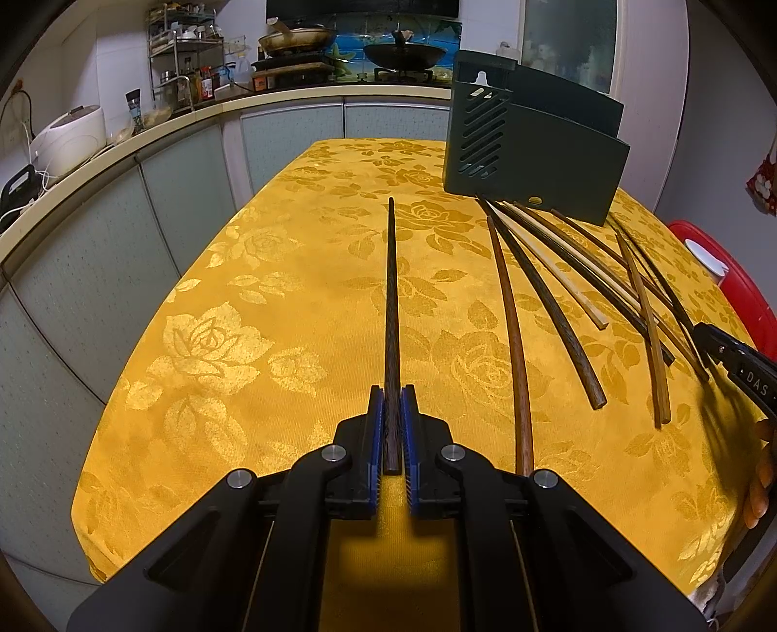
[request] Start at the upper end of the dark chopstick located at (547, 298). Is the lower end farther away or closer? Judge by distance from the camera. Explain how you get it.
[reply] Ends: lower (601, 407); upper (478, 197)
Axis, upper to lower (right, down, forward): (0.05, 0.70, -0.71)
Result: closer
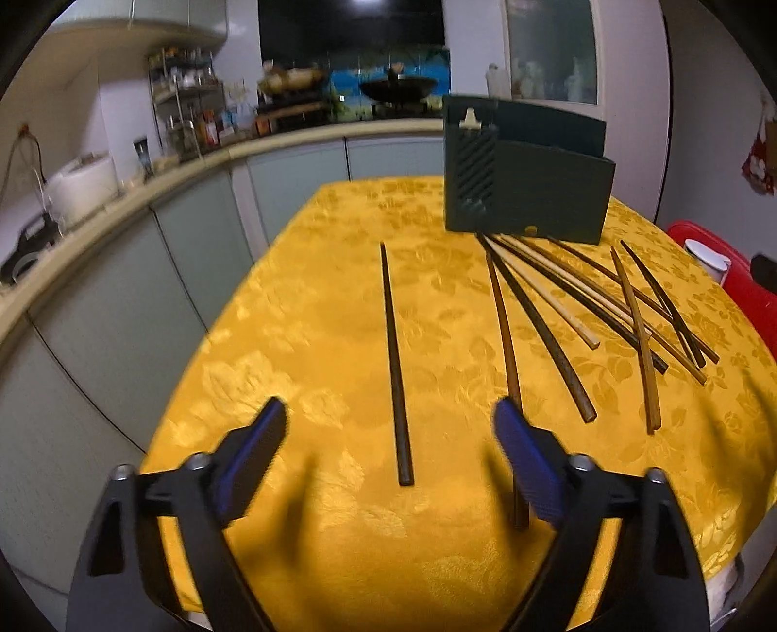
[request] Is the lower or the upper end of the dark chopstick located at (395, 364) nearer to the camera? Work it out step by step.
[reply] Ends: upper (382, 242); lower (407, 486)
Axis, lower to upper (right, down, forward): (-0.06, -0.62, 0.79)
Result: lower
